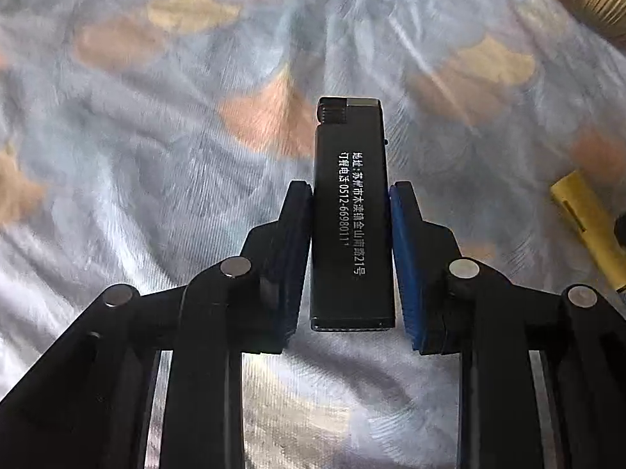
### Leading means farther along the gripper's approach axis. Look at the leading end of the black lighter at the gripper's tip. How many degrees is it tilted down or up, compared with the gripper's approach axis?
33 deg up

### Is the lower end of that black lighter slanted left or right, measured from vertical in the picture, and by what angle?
1 deg left

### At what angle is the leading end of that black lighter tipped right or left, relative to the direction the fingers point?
2 deg right

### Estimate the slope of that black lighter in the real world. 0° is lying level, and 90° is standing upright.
1 deg

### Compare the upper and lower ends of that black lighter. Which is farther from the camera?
the upper end

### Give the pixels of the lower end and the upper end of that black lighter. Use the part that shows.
(348, 331) and (353, 97)

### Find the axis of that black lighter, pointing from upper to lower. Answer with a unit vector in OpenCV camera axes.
[-0.07, 0.93, -0.35]

